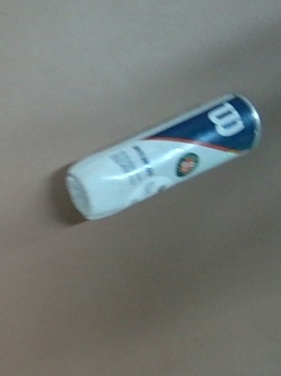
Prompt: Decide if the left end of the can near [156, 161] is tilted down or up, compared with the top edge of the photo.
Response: down

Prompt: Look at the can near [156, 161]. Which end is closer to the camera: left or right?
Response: the left end

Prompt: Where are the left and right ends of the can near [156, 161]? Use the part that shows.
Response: [70, 199] and [259, 115]

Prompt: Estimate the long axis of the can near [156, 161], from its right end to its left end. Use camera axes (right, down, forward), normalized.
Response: (-0.83, 0.37, -0.41)

